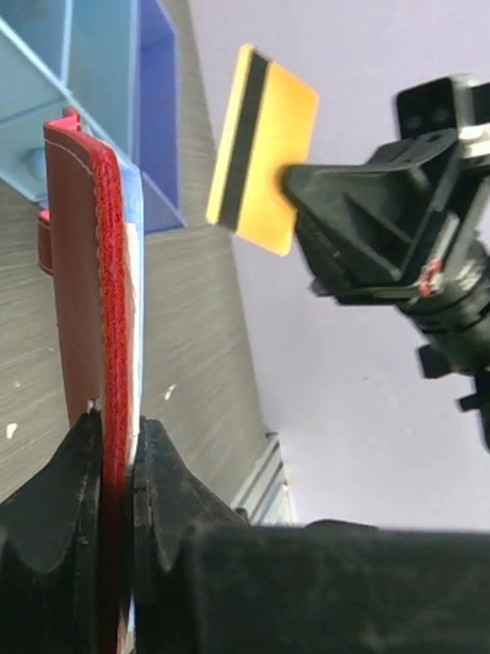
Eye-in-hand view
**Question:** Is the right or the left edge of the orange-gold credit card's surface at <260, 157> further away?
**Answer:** right

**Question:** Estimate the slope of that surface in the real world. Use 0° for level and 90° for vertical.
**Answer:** 32 degrees

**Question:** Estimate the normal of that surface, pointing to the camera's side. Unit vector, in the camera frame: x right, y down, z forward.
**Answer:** x=0.69, y=0.03, z=-0.72

